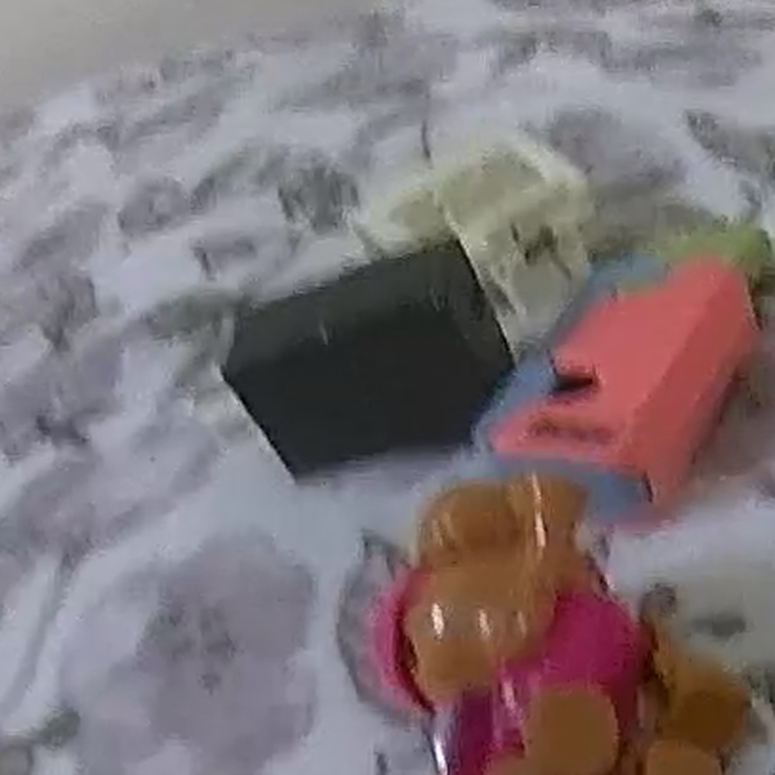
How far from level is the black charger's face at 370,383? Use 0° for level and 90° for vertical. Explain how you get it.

Normal (right, down, forward): x=-0.15, y=0.60, z=-0.79
Up: x=-0.35, y=-0.75, z=-0.56
Result: 87°.

